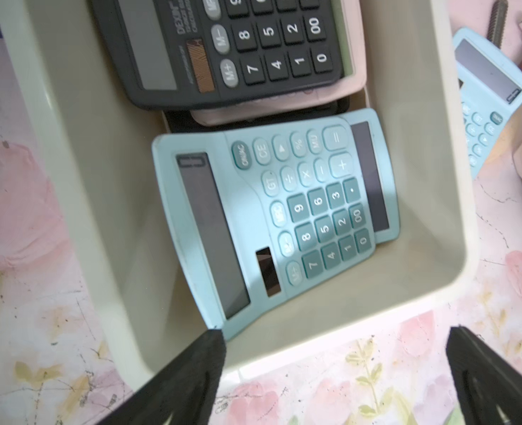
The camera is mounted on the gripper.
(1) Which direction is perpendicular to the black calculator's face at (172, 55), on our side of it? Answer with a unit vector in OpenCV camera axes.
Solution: [0.06, 0.05, -1.00]
